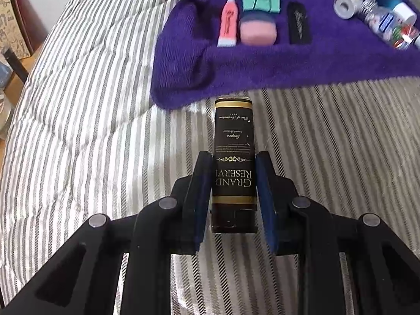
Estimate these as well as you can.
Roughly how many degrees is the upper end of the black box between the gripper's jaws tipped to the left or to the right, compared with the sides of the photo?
0°
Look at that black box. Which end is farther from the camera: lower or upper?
the upper end
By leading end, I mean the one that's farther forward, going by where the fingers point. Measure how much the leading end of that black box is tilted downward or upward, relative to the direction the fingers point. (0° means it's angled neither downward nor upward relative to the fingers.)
45° upward
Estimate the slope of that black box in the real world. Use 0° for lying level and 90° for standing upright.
4°
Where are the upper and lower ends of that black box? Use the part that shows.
(234,96) and (234,233)
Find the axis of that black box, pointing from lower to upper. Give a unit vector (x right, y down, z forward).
(0.04, -0.96, 0.26)
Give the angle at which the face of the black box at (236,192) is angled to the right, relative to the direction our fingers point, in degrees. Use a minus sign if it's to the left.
-1
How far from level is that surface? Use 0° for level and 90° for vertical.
7°
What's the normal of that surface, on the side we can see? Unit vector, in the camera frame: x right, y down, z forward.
(-0.09, -0.22, -0.97)
